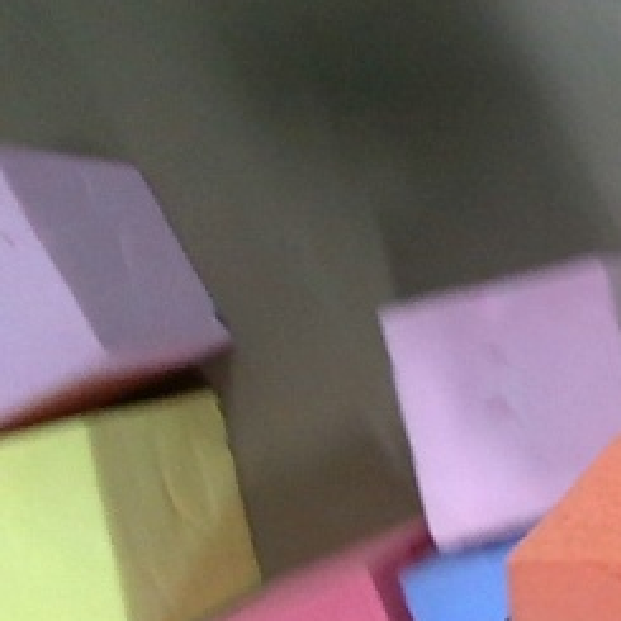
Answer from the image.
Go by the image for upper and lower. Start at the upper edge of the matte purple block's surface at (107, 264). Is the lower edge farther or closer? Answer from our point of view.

Closer.

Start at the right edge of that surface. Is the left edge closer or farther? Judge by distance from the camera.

Closer.

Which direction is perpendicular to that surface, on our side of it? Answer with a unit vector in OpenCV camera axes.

(0.77, -0.49, -0.41)

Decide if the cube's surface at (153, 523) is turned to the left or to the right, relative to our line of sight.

To the right.

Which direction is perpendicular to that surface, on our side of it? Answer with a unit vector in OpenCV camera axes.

(0.86, -0.24, -0.45)

